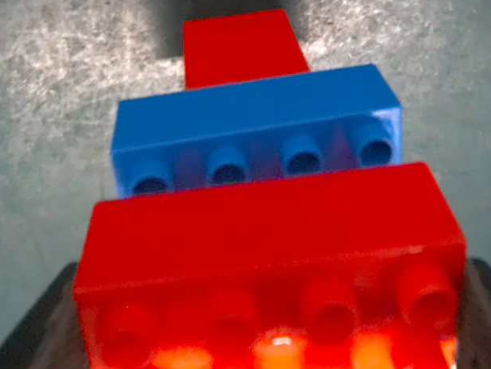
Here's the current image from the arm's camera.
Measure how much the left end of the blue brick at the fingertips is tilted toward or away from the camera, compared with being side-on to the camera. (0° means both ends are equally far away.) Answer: 5 degrees toward
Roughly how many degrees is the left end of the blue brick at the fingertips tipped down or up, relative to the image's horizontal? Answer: 10 degrees down
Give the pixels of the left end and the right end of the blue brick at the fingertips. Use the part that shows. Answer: x=111, y=155 and x=401, y=106
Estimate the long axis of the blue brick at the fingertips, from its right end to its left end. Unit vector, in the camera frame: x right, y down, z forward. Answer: [-0.99, 0.16, -0.04]
